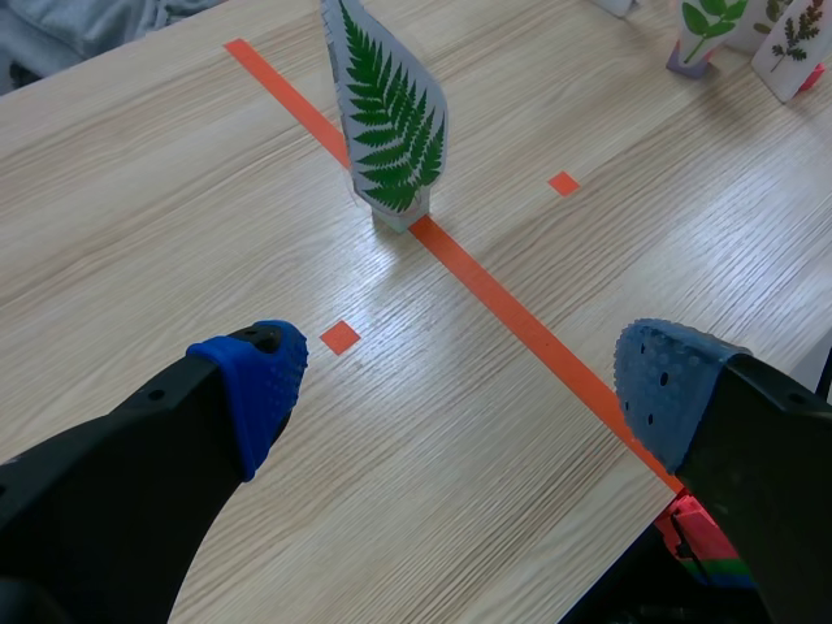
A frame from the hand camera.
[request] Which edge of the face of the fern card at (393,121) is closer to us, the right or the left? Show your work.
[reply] Normal (right, down, forward): x=0.65, y=0.45, z=-0.62
Result: Left
